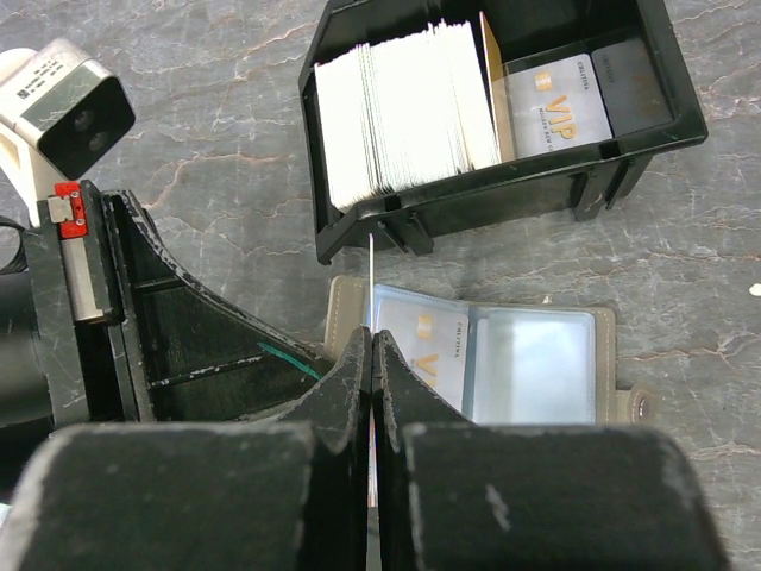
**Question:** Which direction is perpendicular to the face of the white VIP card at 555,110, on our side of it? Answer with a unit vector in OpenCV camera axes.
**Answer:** x=-0.28, y=-0.16, z=-0.95

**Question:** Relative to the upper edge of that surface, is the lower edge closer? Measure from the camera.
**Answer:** yes

